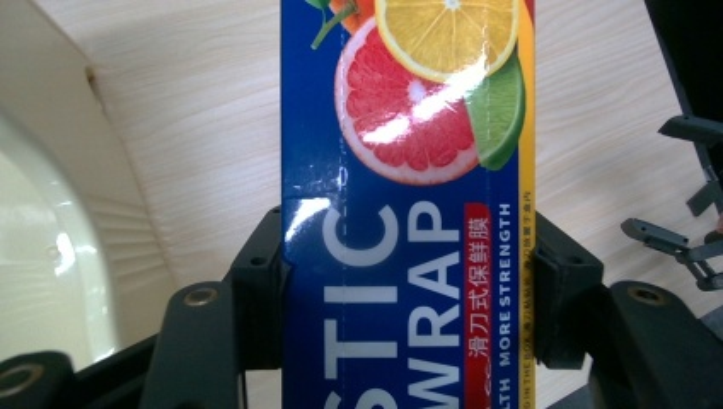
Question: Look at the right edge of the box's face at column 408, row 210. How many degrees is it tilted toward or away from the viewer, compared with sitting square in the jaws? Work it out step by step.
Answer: Normal (right, down, forward): [0.01, -0.02, -1.00]
Line between the fingertips: [1.00, 0.00, 0.00]
Result: 0 deg.

